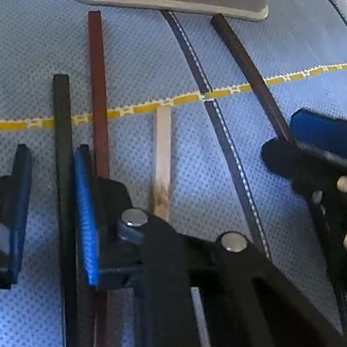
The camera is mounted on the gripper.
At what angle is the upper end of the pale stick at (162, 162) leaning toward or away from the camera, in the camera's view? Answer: 20 degrees away from the camera
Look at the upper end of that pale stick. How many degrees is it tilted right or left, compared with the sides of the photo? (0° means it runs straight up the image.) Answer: 2 degrees right
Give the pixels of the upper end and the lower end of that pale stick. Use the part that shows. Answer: (163, 103) and (159, 220)
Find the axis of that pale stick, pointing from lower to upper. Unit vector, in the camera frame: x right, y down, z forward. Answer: (0.01, -0.95, 0.30)
